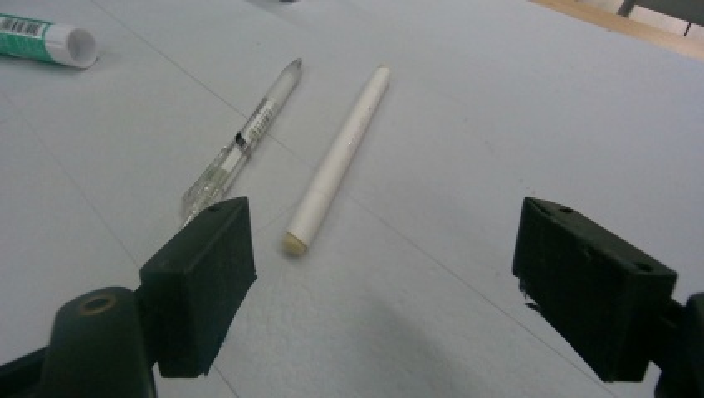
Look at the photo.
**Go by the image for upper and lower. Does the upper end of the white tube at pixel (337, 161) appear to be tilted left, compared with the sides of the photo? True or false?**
false

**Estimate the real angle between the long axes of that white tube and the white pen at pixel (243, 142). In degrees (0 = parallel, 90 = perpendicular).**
2 degrees

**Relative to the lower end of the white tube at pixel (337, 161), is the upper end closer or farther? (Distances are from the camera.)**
farther

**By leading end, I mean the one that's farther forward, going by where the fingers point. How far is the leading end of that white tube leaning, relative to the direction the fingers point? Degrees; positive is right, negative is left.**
21

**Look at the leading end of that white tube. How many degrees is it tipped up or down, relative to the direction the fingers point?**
up by 32 degrees

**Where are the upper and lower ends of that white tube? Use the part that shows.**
(385, 66) and (290, 253)

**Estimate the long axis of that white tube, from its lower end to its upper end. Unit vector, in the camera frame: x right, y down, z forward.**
(0.31, -0.73, 0.62)

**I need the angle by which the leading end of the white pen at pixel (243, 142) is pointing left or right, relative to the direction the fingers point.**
right by 20 degrees

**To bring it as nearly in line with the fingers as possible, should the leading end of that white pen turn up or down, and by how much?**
turn it down by 33 degrees

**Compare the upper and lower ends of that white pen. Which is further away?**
upper

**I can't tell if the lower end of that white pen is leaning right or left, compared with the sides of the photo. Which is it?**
left

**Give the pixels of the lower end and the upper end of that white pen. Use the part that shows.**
(182, 225) and (302, 61)

